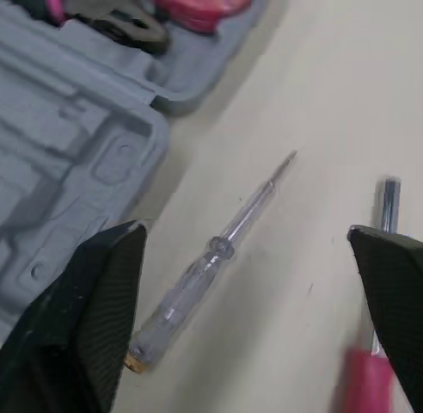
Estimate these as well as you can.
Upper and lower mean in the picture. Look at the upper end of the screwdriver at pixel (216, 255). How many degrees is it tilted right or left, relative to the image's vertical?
Right by 38°.
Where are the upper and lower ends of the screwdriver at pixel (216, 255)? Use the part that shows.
(296, 152) and (128, 367)
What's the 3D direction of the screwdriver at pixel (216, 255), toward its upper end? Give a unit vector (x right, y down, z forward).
x=0.62, y=-0.76, z=0.20
